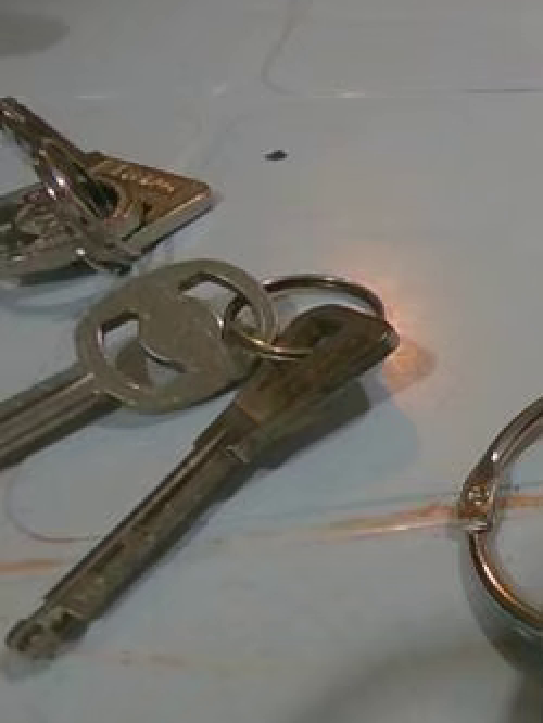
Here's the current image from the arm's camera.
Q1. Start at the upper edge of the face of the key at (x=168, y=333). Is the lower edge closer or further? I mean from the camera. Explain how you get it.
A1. Normal (right, down, forward): (-0.21, -0.60, -0.78)
Result: Closer

